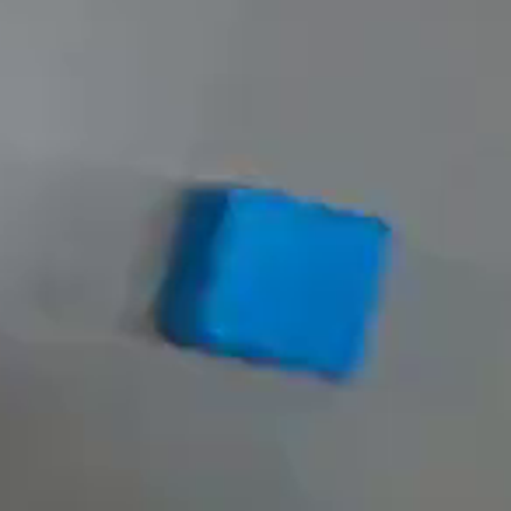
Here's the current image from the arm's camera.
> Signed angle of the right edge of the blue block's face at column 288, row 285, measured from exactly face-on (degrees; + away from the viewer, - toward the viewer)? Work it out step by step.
Normal (right, down, forward): [0.31, 0.04, -0.95]
Result: 20
